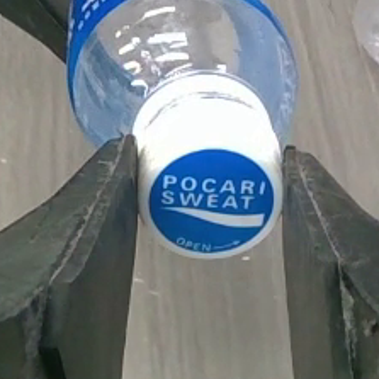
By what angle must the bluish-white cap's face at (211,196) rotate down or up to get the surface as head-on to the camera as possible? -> Turn it up by 26°.
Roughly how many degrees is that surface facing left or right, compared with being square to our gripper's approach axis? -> Right by 5°.
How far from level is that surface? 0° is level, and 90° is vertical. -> 52°.
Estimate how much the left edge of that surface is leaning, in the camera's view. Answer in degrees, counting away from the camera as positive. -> -4
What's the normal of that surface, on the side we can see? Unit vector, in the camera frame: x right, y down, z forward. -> (0.03, 0.43, -0.90)
